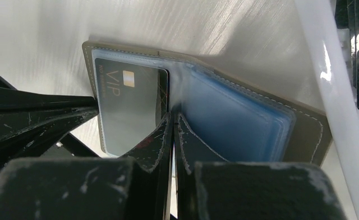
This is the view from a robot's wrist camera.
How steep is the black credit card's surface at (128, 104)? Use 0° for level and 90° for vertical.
2°.
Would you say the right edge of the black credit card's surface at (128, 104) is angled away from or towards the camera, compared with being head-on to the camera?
Towards.
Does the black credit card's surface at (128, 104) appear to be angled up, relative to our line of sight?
No.
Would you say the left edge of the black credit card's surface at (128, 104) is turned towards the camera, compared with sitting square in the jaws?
No.
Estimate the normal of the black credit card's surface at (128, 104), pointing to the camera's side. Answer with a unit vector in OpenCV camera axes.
x=-0.38, y=0.48, z=-0.79
